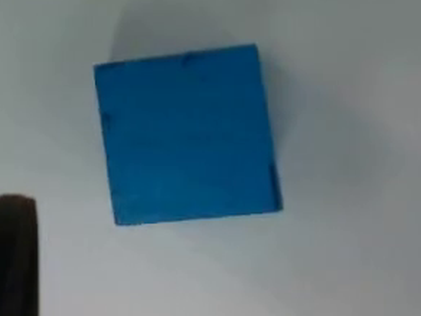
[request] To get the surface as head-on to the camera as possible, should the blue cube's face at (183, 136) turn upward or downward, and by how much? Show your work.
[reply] Normal (right, down, forward): [0.03, 0.06, -1.00]
Result: Turn it upward by 2 degrees.
